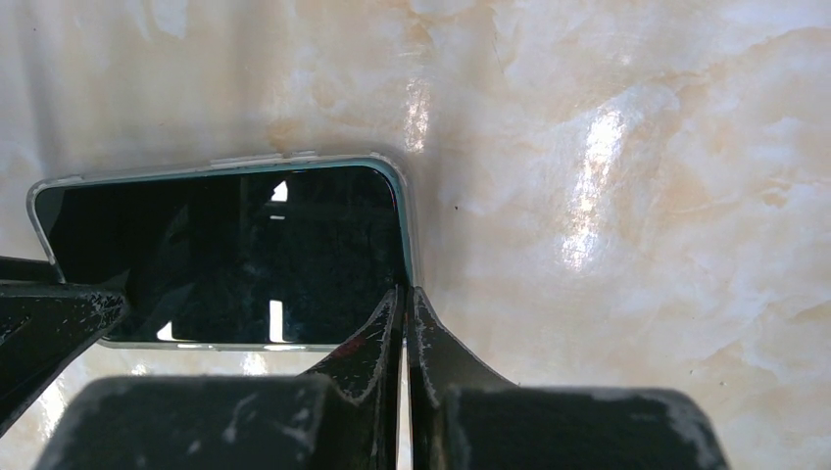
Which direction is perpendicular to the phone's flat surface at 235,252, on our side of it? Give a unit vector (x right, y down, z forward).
[-0.13, 0.31, -0.94]

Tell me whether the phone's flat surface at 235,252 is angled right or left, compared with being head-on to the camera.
Left.

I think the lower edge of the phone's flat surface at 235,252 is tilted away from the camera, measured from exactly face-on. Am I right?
Yes.

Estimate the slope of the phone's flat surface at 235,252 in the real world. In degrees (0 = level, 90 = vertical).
1°.

